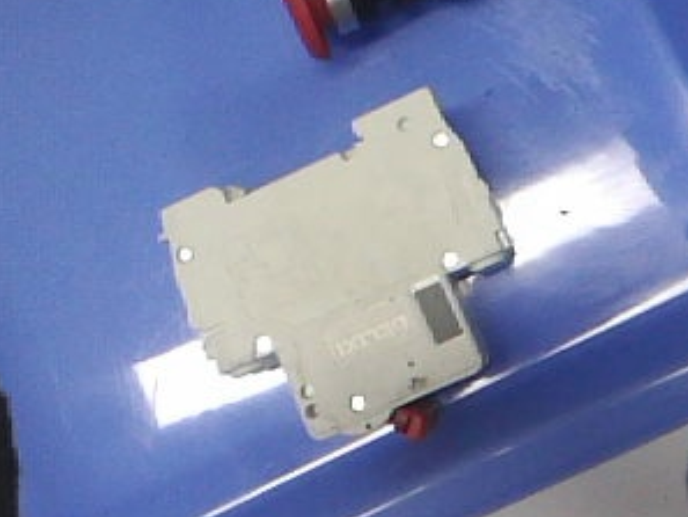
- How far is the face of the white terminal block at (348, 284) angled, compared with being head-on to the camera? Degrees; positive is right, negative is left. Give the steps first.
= Normal (right, down, forward): x=-0.19, y=-0.02, z=-0.98
Result: -10
